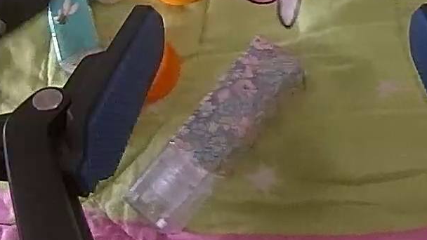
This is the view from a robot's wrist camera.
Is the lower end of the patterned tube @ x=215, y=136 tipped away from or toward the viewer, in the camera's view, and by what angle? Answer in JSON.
{"direction": "away", "degrees": 7}

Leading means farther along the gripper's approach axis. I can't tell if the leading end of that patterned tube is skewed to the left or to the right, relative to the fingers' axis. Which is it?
right

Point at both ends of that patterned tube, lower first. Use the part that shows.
x=143, y=218 and x=284, y=49

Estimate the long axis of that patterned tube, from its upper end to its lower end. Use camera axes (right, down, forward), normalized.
(-0.62, 0.78, 0.08)

